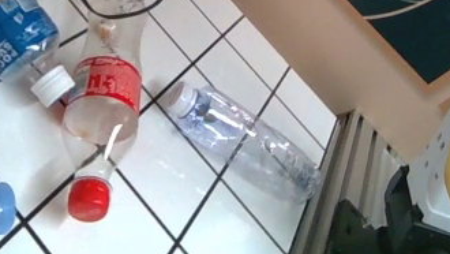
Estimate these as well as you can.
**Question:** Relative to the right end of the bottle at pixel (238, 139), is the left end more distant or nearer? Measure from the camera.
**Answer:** Nearer.

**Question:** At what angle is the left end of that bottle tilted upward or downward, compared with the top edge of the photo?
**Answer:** 35 degrees upward.

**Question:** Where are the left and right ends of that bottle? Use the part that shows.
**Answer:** (167, 90) and (315, 192)

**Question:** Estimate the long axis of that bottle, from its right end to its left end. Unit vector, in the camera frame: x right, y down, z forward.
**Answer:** [-0.73, -0.48, -0.48]

